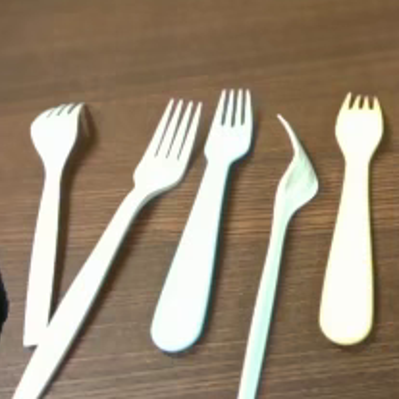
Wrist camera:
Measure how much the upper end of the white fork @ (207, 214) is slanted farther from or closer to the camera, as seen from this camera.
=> 40 degrees farther
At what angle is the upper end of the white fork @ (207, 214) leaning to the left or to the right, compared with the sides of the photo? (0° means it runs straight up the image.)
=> 15 degrees right
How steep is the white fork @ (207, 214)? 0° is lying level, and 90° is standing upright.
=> 0 degrees
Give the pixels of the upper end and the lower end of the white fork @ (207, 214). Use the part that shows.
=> (241, 89) and (170, 352)
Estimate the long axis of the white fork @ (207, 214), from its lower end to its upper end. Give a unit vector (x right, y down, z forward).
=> x=0.21, y=-0.75, z=0.63
